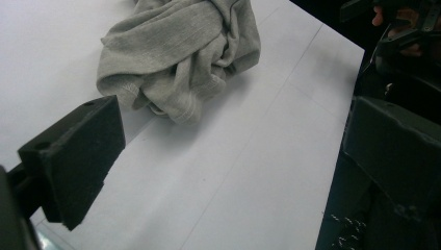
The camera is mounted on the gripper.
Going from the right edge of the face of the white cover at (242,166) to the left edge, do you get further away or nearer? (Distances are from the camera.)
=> Nearer
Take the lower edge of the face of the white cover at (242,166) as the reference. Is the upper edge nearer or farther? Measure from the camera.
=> Farther
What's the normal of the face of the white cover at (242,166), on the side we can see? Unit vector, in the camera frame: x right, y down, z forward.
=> x=0.35, y=-0.51, z=-0.79
